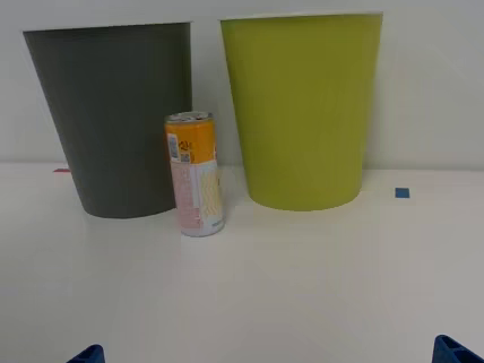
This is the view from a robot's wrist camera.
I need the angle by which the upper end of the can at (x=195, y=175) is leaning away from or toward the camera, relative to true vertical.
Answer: 0 deg.
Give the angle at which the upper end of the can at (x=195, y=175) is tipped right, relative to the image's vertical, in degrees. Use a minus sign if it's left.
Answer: -6
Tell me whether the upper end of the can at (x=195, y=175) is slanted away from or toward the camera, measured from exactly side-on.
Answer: Toward the camera.
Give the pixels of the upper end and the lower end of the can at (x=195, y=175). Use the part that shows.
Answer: (x=188, y=112) and (x=202, y=236)
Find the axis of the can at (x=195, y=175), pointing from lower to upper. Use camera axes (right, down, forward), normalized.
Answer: x=-0.06, y=-0.94, z=-0.33
